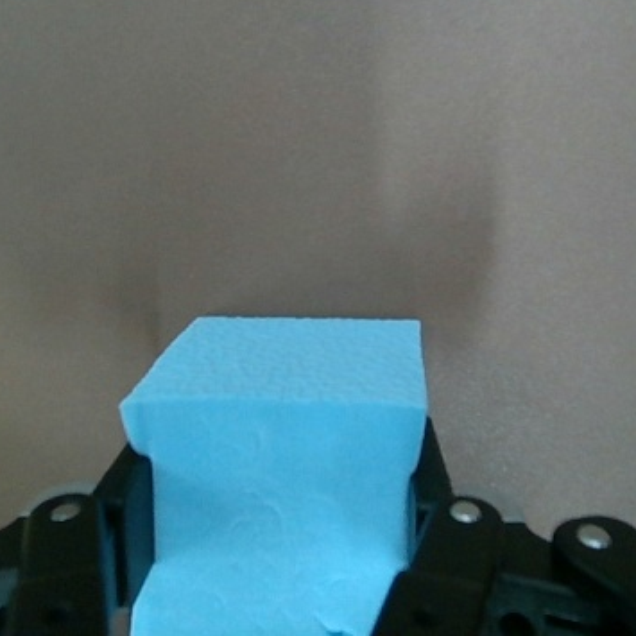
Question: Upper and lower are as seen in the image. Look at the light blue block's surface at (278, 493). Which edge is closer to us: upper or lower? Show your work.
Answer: Normal (right, down, forward): x=-0.11, y=0.27, z=-0.96
Result: The upper edge

